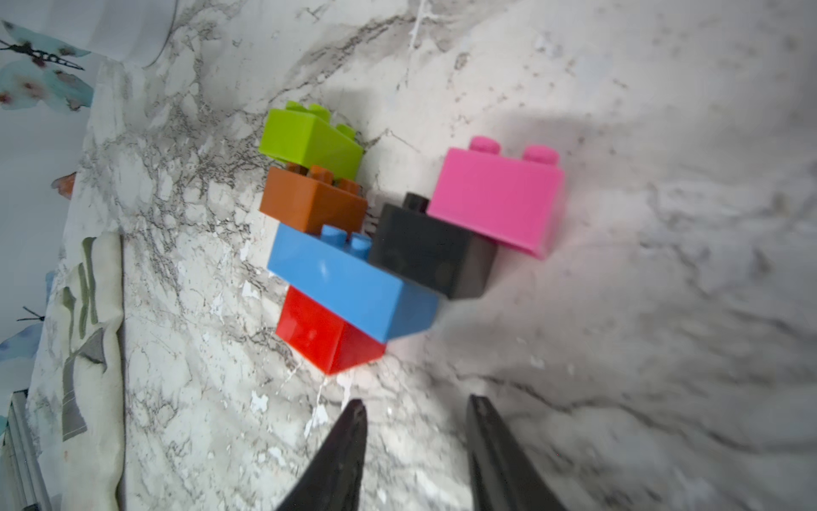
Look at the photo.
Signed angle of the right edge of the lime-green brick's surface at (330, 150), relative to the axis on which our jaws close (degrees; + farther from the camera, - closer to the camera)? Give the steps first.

Normal (right, down, forward): (0.78, 0.33, -0.54)
Line between the fingertips: (1.00, 0.01, -0.01)
Result: 52

